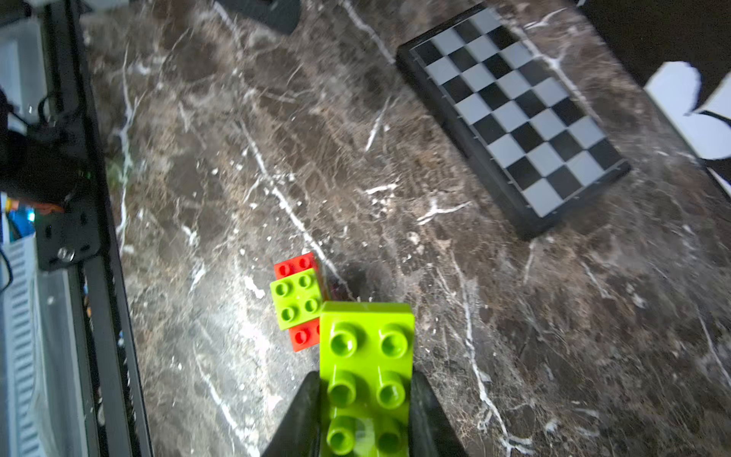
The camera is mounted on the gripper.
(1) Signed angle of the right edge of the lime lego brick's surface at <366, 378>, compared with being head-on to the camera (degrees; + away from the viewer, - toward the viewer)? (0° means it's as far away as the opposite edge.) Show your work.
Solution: Normal (right, down, forward): [0.05, 0.00, -1.00]
Result: 3
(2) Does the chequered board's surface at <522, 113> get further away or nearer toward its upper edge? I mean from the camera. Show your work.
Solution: Normal (right, down, forward): [0.00, -0.27, -0.96]
Result: Further away
